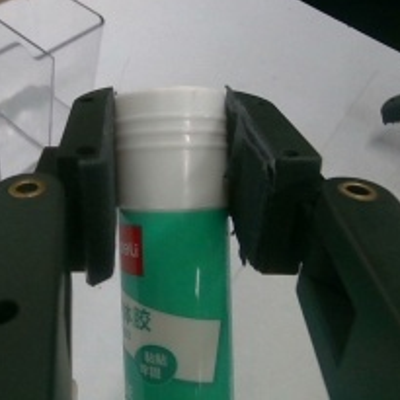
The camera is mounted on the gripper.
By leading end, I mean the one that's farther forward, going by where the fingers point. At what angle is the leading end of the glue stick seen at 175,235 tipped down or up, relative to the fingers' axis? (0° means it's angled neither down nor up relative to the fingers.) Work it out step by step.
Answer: Ends: upper 173,86; lower 176,399
Axis, lower to upper (right, down, forward): [0.00, -1.00, -0.05]
Fingers: [-0.13, -0.38, 0.92]
Result: Up by 71 degrees.
